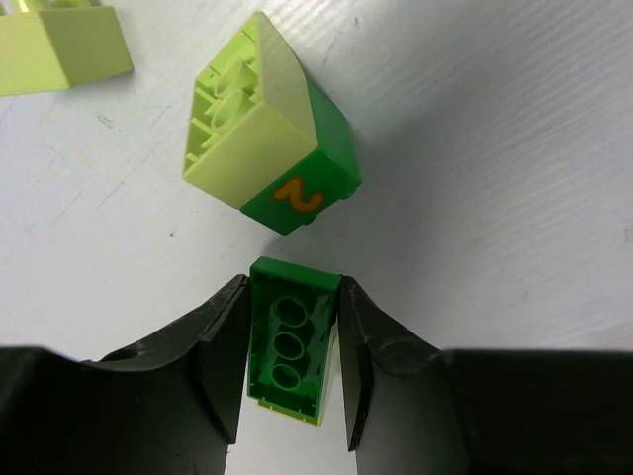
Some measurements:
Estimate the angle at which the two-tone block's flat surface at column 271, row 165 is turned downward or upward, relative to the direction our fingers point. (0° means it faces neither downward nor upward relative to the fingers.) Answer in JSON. {"direction": "none", "degrees": 0}
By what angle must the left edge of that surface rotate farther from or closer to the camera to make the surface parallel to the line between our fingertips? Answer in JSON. {"turn": "farther", "degrees": 6}
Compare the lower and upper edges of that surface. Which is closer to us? The upper edge.
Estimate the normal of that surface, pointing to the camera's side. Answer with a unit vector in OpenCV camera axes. [0.12, 0.76, -0.63]
